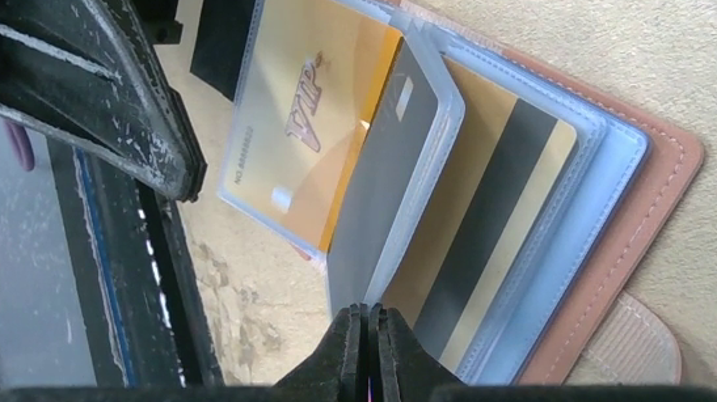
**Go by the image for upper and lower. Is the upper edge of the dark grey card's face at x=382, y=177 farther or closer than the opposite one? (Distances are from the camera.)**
farther

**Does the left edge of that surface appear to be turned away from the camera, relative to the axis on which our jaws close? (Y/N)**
Y

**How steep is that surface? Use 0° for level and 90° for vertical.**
29 deg

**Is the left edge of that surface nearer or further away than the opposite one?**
further away

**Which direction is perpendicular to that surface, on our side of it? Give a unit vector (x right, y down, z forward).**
(-0.93, -0.17, -0.33)

